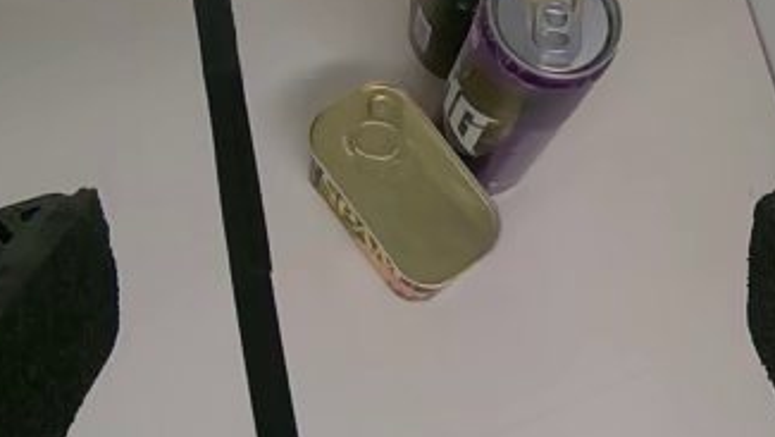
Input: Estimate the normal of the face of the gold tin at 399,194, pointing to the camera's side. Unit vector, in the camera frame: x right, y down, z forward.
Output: (0.06, -0.25, -0.97)
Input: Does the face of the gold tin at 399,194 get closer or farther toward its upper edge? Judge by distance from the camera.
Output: Farther.
